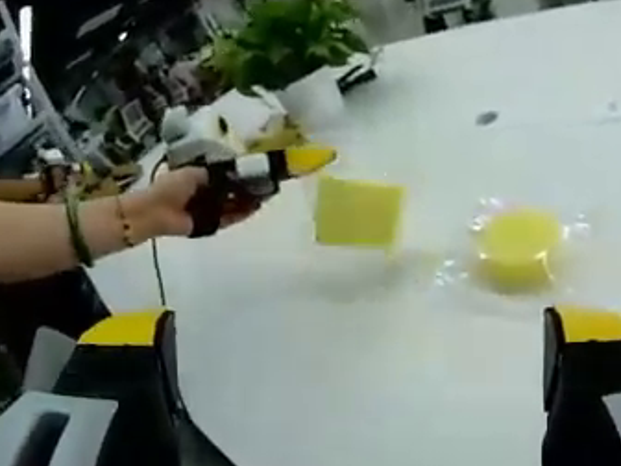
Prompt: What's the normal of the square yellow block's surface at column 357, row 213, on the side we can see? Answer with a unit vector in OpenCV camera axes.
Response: [-0.18, 0.09, -0.98]

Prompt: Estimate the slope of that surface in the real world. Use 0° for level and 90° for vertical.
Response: 57°

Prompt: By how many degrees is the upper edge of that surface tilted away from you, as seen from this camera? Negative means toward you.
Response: -2

